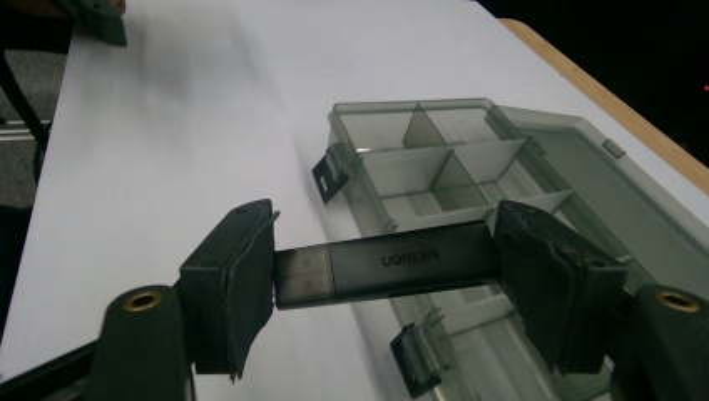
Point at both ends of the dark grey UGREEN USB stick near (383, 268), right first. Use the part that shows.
(496, 252) and (273, 283)

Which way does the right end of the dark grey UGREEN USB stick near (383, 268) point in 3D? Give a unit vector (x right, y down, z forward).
[0.99, -0.13, 0.02]

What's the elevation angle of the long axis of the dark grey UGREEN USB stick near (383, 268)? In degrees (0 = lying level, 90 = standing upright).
15°.

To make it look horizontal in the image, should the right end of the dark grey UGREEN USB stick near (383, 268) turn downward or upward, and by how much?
Turn it 8° down.

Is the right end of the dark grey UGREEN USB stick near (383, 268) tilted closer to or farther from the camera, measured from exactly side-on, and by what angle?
5° farther.

